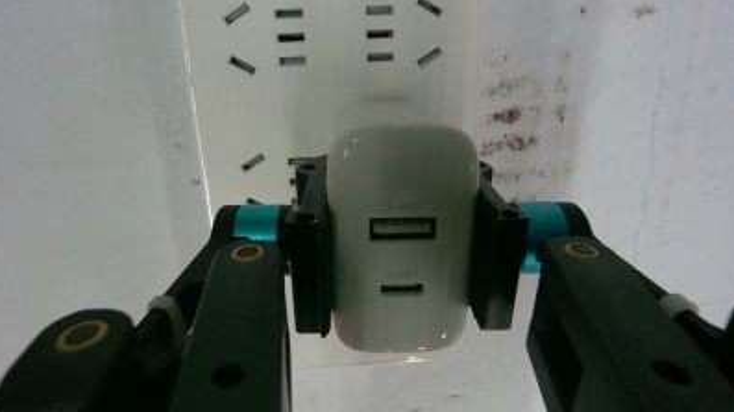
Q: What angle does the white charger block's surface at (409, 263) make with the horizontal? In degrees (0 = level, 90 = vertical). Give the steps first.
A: Normal (right, down, forward): [0.07, 0.27, -0.96]
Up: [0.10, 0.30, -0.95]
Result: 3°
